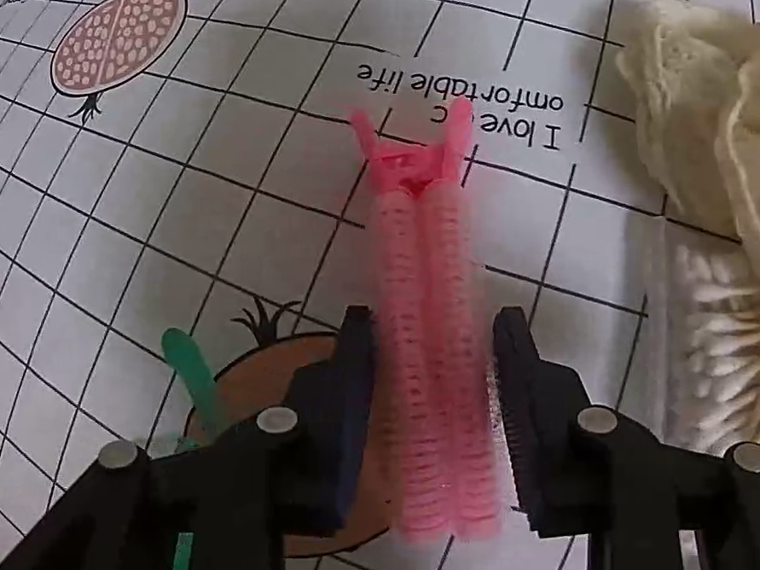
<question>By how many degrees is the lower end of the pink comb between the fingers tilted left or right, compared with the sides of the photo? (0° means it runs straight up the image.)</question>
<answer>right by 6°</answer>
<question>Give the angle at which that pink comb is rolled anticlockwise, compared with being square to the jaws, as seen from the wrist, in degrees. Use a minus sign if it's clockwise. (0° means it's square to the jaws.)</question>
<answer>7</answer>
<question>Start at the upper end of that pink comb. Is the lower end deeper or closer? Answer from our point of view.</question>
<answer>closer</answer>
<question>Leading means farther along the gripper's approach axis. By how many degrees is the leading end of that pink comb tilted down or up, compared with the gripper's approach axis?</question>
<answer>up by 50°</answer>
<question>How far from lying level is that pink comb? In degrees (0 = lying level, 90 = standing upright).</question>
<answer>0°</answer>
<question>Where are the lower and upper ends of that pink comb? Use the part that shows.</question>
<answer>column 453, row 540 and column 409, row 103</answer>
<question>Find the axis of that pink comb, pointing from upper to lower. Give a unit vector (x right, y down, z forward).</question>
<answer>[0.06, 0.97, -0.25]</answer>
